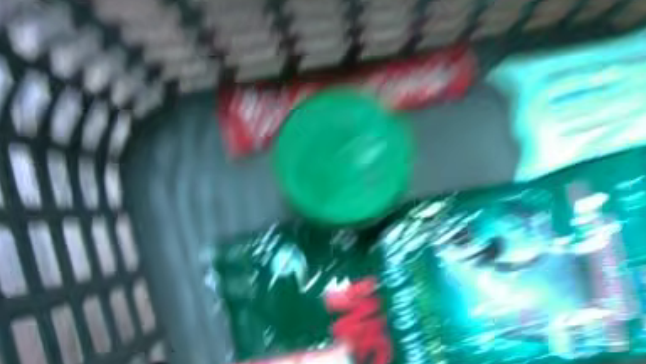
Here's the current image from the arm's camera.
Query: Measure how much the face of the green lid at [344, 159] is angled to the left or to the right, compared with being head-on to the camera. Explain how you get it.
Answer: Normal (right, down, forward): [-0.11, -0.14, -0.98]
Result: to the left by 5°
